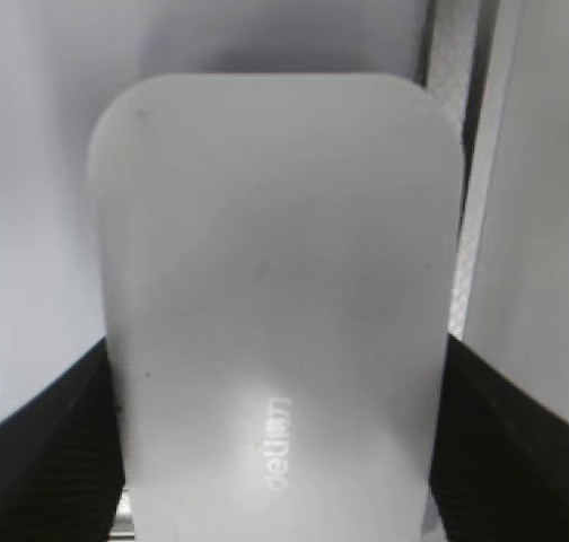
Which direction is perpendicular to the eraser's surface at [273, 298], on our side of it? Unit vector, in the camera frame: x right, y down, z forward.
[0.02, 0.34, -0.94]
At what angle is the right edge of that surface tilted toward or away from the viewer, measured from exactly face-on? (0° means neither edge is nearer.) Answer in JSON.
{"direction": "none", "degrees": 0}
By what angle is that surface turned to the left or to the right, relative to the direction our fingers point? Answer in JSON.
{"direction": "left", "degrees": 1}
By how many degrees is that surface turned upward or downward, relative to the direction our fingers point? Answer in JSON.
{"direction": "up", "degrees": 6}
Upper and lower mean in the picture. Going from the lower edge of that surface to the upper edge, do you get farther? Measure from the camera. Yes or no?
No.
